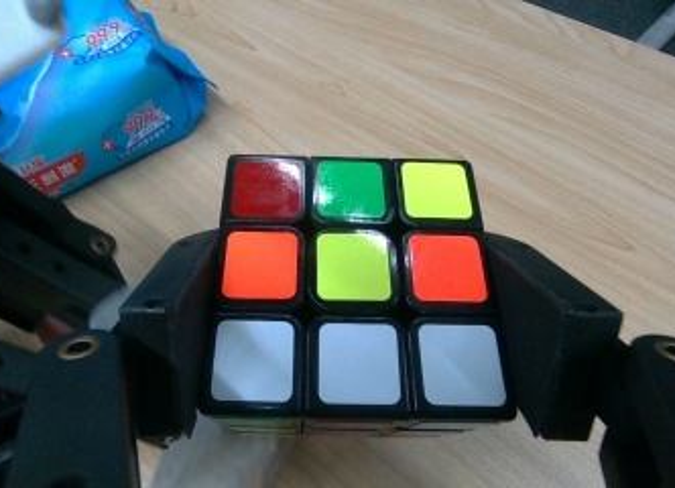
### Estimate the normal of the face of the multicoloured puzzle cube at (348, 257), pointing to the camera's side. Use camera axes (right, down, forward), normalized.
[0.10, -0.47, -0.88]

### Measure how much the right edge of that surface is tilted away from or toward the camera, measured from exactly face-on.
away by 8 degrees

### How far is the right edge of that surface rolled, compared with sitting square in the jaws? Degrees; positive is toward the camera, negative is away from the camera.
-1

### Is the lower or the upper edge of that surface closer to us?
lower

